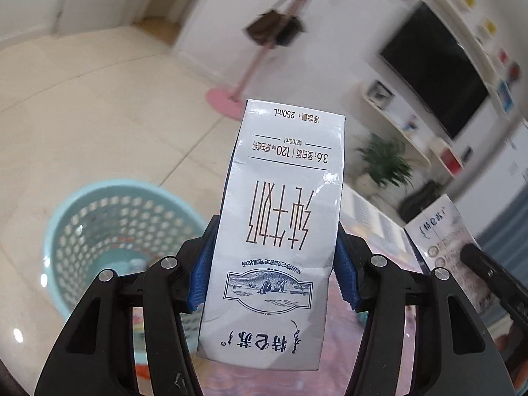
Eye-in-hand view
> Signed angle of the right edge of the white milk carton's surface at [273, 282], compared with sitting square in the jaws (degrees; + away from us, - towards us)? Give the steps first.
Normal (right, down, forward): (0.01, -0.28, -0.96)
Line between the fingertips: (1.00, 0.01, -0.04)
Result: 2
